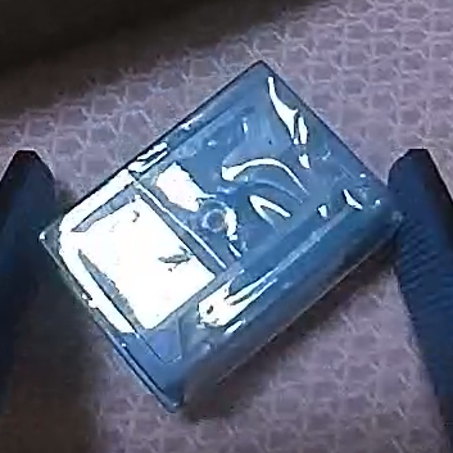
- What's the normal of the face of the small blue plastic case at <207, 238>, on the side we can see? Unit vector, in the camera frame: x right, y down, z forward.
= x=0.04, y=-0.15, z=-0.99
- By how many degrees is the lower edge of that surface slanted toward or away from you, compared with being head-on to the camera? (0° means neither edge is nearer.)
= toward by 8 degrees
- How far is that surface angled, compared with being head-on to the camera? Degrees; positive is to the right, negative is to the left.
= 1
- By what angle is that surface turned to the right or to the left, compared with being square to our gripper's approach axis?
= right by 1 degree
